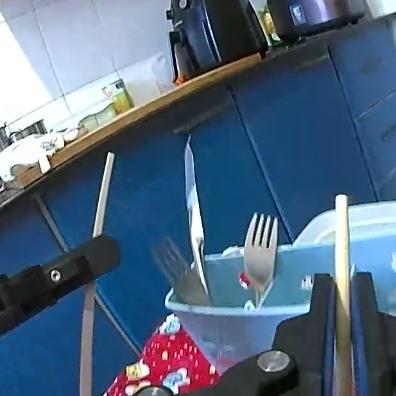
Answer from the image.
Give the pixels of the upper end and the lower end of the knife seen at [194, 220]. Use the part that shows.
[187, 136] and [206, 303]
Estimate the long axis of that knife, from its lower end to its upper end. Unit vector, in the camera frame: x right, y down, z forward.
(-0.09, -0.87, 0.48)
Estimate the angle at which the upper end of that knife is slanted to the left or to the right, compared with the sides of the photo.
6° to the left
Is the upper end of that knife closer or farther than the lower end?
farther
